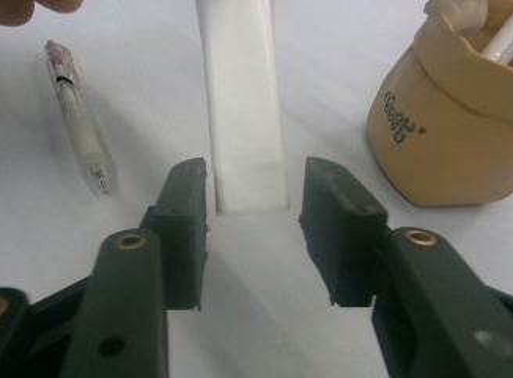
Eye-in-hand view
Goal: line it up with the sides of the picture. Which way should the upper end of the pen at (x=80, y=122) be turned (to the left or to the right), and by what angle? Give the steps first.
Ends: upper (x=52, y=40); lower (x=105, y=195)
Result: turn it right by 19 degrees
